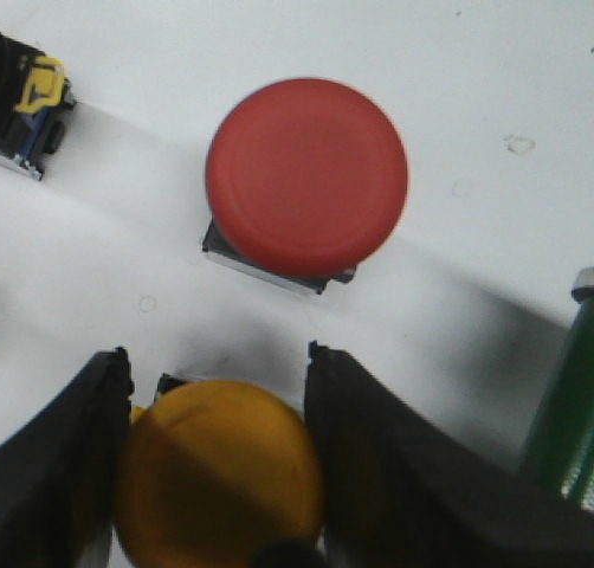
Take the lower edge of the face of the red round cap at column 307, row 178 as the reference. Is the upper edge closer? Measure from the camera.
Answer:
No.
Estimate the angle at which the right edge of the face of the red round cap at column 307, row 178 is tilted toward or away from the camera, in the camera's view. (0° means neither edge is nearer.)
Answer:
Away by 9 degrees.
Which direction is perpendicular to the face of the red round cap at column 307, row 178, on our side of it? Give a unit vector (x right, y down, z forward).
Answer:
[0.14, -0.08, -0.99]
